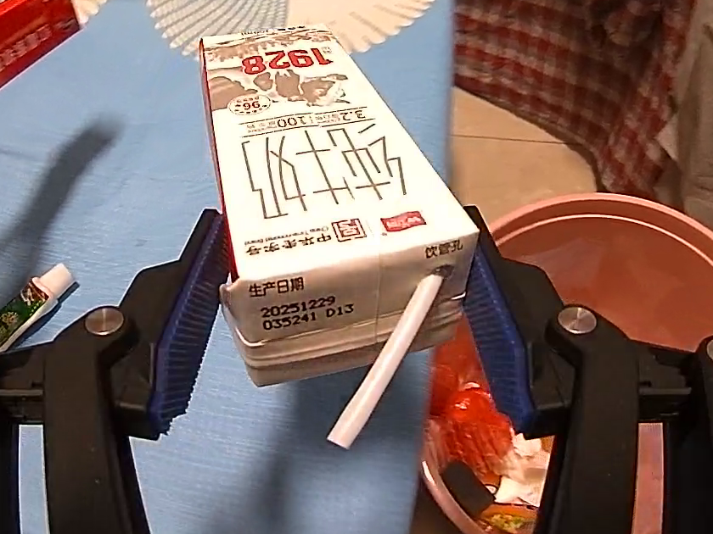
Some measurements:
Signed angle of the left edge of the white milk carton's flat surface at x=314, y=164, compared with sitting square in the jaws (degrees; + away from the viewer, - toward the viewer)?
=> 2
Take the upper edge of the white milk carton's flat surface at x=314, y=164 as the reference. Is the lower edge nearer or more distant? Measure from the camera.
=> Nearer
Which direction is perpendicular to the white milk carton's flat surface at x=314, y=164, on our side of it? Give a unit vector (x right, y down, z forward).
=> [-0.01, -0.63, -0.77]
